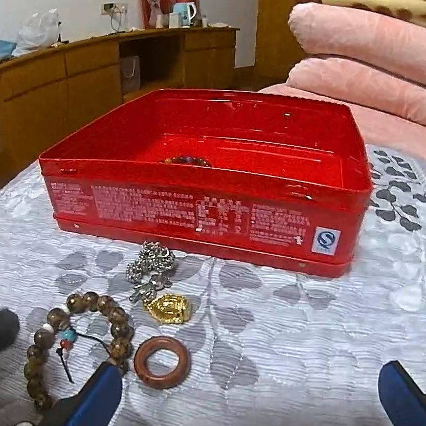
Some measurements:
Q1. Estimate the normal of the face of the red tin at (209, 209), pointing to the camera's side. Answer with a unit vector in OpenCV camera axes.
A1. x=-0.29, y=0.53, z=-0.80

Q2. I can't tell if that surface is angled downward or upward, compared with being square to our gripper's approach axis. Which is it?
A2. Down

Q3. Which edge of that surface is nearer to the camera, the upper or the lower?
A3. The upper edge

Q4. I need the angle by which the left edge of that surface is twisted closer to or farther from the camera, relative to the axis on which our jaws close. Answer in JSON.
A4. {"direction": "farther", "degrees": 12}

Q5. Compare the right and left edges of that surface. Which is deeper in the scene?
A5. The left edge

